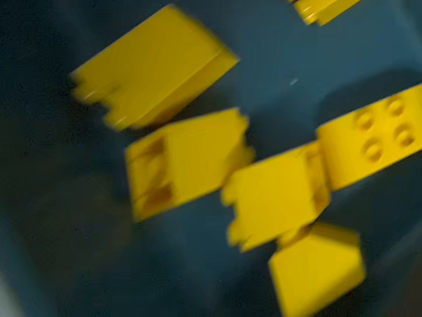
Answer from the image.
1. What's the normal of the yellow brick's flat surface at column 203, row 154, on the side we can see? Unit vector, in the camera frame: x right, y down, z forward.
(0.37, -0.15, -0.92)
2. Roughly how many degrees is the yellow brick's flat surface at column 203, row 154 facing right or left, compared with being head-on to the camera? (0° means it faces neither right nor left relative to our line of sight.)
Right by 22°.
